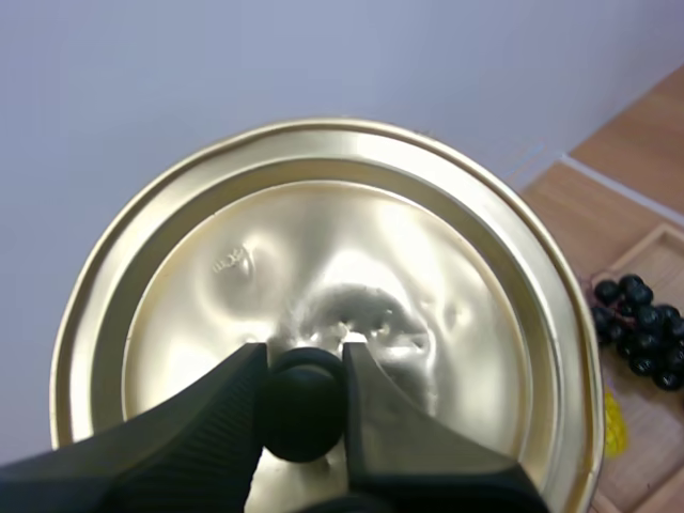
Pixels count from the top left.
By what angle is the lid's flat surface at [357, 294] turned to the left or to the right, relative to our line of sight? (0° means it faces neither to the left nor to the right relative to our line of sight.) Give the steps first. Normal (right, down, forward): (-0.11, -0.08, -0.99)
Result: 4° left
